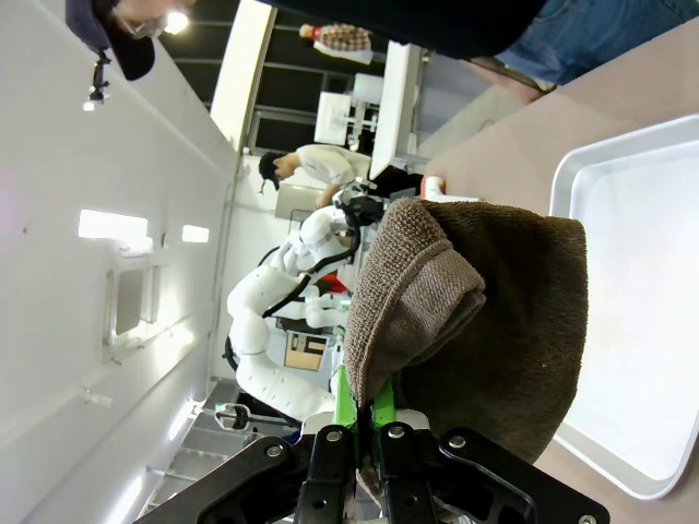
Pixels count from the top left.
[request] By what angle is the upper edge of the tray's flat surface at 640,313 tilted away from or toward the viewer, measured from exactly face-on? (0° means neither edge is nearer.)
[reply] 6° away
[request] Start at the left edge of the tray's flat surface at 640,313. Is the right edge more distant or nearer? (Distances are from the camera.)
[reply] nearer
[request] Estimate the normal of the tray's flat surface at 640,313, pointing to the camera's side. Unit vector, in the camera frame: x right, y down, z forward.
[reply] [-0.98, -0.14, -0.12]
